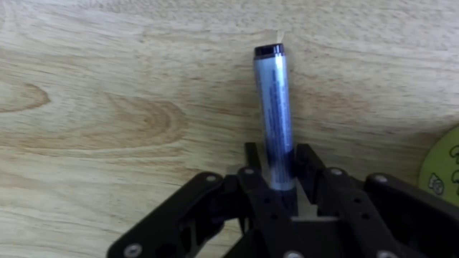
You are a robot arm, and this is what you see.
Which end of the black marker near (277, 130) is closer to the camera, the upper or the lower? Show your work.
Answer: Ends: upper (270, 44); lower (285, 216)
Axis, lower to upper (right, down, forward): x=-0.14, y=-0.95, z=-0.29
Result: the upper end
